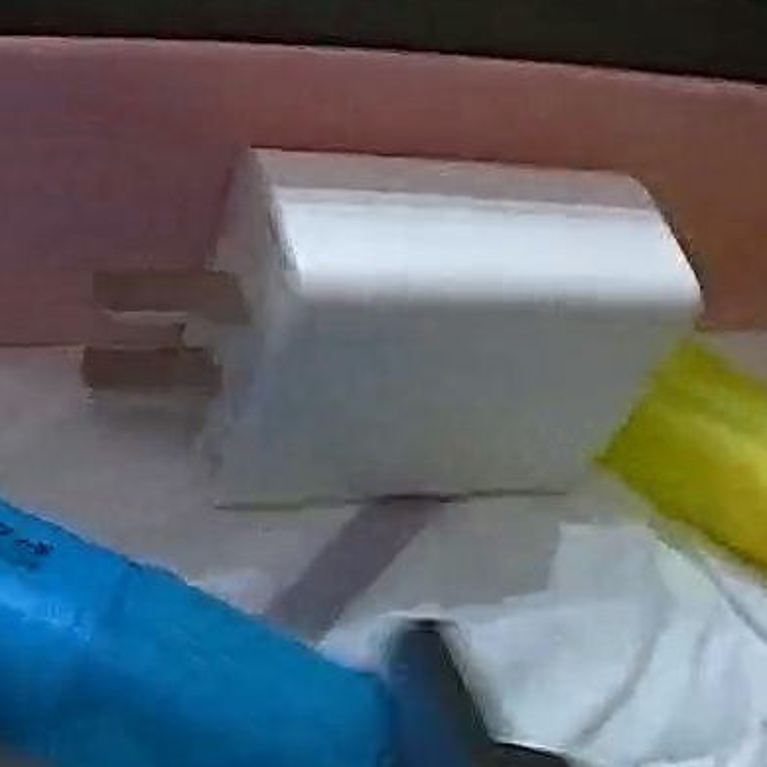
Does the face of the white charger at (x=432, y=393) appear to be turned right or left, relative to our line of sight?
right

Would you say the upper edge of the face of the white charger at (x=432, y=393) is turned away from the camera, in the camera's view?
no

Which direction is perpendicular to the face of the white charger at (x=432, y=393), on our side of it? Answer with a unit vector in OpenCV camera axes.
x=0.27, y=0.75, z=-0.61

